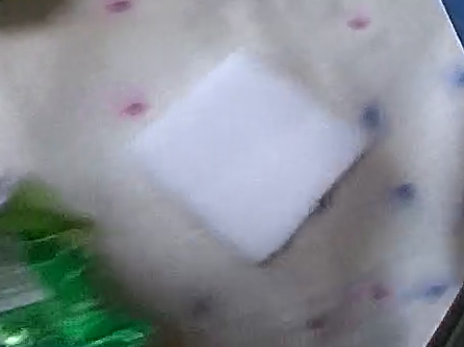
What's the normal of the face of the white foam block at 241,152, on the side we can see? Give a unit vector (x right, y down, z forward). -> x=0.27, y=-0.04, z=-0.96
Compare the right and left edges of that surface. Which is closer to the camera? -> The left edge.
